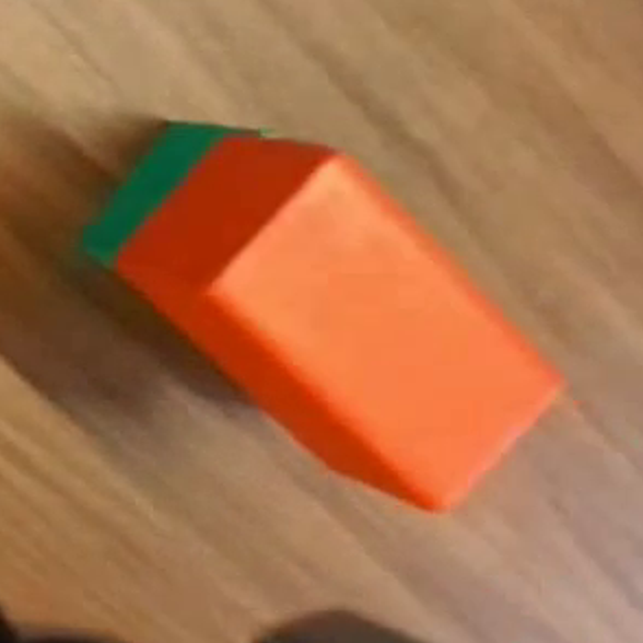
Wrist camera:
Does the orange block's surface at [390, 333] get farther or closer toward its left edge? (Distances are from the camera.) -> closer
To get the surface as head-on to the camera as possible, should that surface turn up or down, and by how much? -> turn it up by 14°
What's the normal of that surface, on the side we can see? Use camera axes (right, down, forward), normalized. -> (0.55, 0.19, -0.82)
